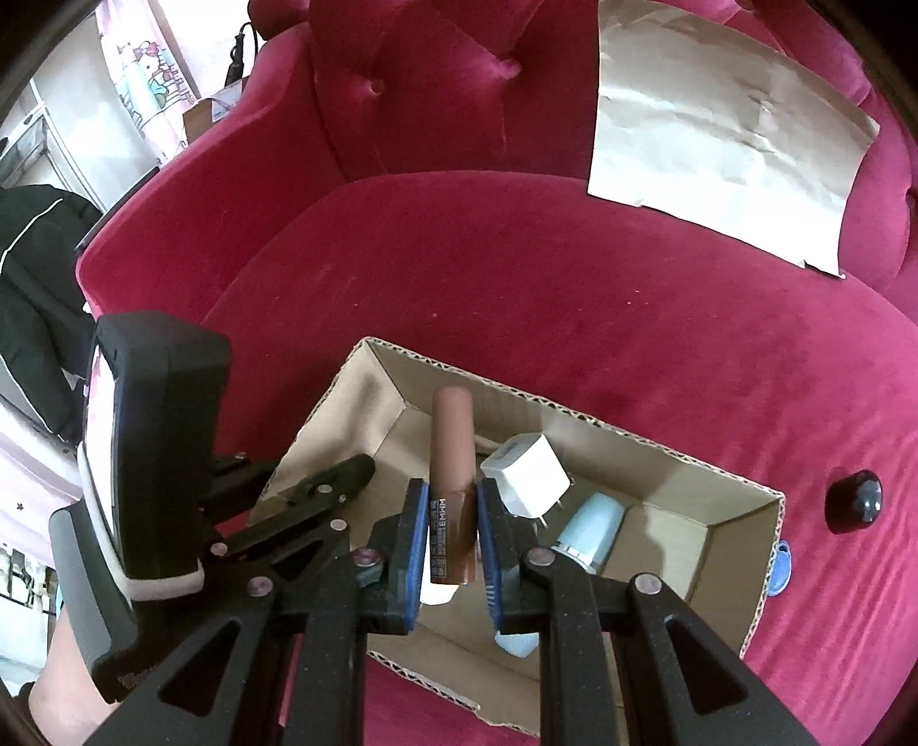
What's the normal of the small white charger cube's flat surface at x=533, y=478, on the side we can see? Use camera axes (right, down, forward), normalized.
[0.26, -0.22, -0.94]

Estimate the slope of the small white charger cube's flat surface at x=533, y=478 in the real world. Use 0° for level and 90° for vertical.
33°

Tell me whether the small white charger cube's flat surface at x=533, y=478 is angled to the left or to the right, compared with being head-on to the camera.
right

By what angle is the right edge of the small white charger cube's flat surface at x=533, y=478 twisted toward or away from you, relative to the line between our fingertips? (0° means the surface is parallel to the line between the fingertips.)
14° away

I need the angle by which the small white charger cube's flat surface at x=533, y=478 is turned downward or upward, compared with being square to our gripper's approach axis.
24° up

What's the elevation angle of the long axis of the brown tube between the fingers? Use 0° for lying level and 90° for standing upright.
1°

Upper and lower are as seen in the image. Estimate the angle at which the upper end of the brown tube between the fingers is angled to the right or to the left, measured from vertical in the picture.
1° left

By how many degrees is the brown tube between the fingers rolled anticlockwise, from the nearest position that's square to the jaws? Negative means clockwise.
2

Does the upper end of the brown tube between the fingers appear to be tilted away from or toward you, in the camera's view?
away

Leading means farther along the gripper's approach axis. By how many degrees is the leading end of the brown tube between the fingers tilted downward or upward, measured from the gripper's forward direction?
47° up

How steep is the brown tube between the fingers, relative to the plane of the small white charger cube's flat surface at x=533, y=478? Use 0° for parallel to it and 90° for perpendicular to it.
18°

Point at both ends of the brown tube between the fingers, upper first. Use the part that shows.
x=451, y=386 and x=456, y=584

